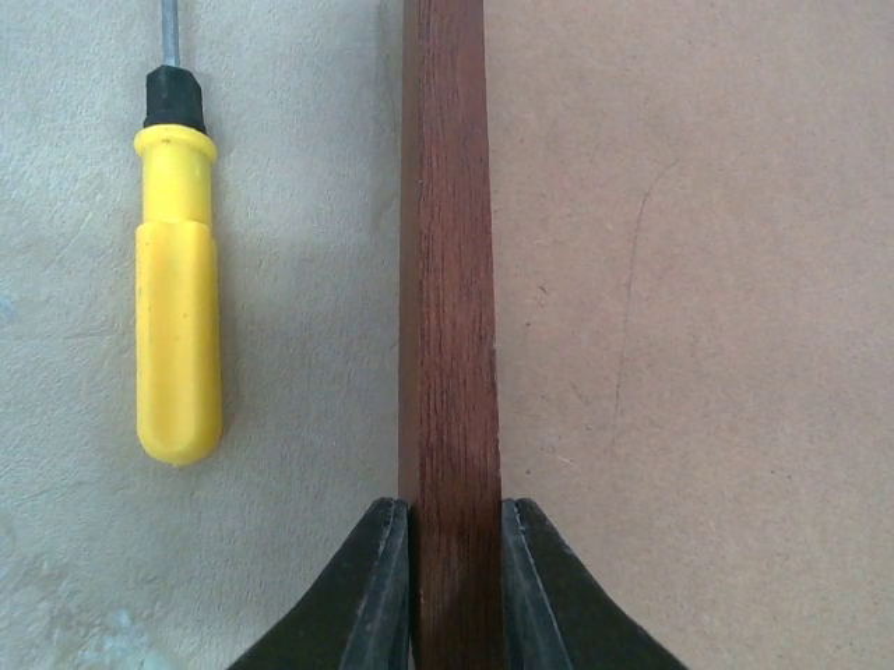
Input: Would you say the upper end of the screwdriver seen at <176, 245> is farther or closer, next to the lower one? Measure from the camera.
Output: farther
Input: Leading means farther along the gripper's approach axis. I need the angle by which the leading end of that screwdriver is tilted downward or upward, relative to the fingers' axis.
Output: up by 51 degrees
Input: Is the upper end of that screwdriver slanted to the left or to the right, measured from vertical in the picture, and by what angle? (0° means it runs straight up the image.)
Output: left by 1 degree
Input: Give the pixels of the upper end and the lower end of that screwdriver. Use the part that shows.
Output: <173, 0> and <179, 464>
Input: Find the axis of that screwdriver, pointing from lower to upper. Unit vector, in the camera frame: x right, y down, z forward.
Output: [-0.13, -0.96, 0.24]
